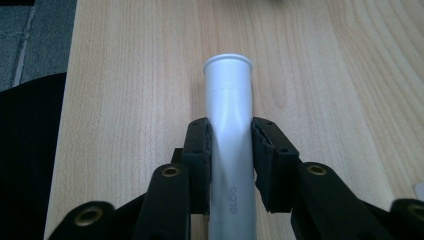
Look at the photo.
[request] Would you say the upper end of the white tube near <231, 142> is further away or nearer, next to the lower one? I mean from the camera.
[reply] further away
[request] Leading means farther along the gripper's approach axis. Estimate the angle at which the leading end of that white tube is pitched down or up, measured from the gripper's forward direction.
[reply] 58 degrees up
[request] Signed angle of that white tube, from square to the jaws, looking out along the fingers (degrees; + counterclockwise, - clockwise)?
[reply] 1
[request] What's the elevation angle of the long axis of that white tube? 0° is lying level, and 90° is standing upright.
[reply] 5 degrees
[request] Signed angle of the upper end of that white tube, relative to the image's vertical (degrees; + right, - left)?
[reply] -2
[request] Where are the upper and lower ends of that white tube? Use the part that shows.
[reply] <228, 54> and <234, 239>
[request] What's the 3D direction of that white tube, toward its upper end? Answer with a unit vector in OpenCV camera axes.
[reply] x=-0.01, y=-0.97, z=0.25
